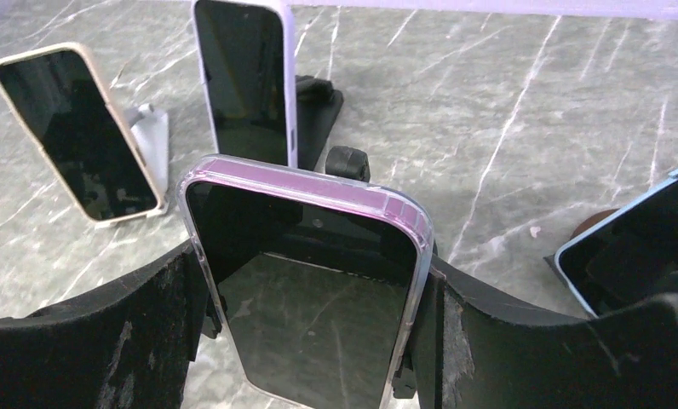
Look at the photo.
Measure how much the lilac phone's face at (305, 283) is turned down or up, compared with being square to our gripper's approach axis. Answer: 10 degrees up
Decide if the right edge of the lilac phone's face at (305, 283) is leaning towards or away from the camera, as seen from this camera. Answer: towards
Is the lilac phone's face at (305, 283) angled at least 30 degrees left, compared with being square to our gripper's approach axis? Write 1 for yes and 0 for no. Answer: 0
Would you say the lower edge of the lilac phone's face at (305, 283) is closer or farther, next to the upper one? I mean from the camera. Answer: farther
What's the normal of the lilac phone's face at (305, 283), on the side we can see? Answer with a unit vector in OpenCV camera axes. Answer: (-0.24, 0.62, -0.75)
